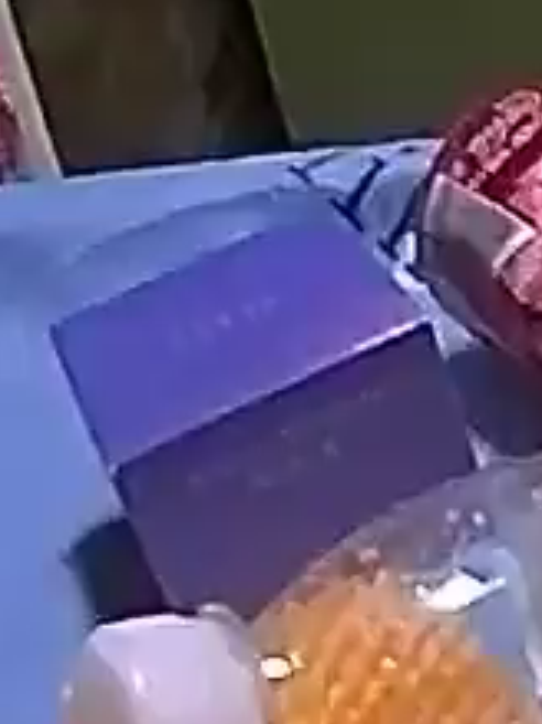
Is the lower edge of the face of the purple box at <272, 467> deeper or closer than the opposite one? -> deeper
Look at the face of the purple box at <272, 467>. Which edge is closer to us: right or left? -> the left edge
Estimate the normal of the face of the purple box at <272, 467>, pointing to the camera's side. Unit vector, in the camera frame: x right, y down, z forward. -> x=0.23, y=0.32, z=-0.92
